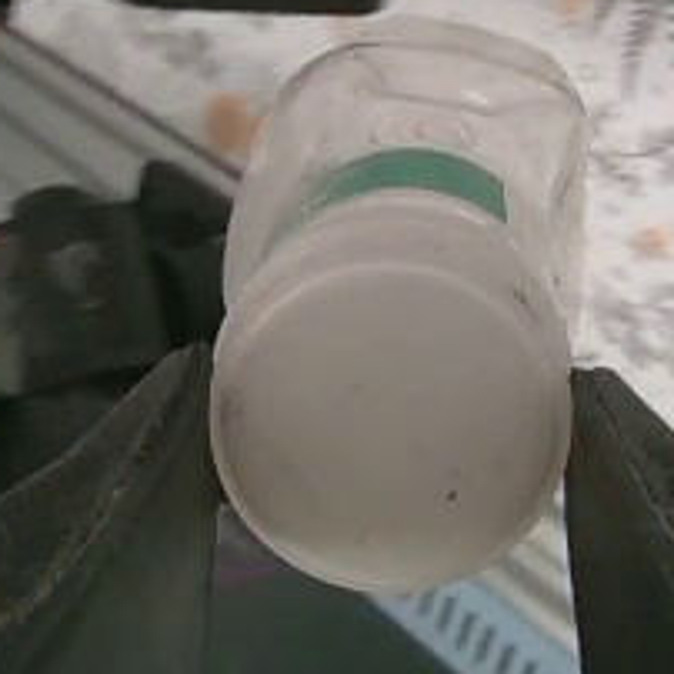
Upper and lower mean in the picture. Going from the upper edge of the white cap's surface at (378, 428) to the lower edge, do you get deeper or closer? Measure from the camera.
deeper

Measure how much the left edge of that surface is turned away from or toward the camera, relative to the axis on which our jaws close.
0°

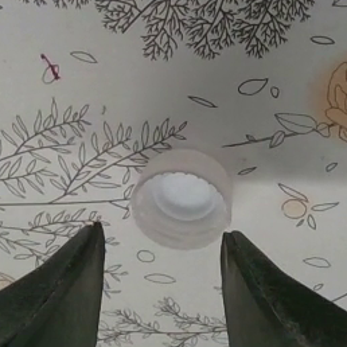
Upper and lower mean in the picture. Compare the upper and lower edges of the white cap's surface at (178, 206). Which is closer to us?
upper

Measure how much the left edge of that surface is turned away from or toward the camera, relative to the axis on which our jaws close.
5° away

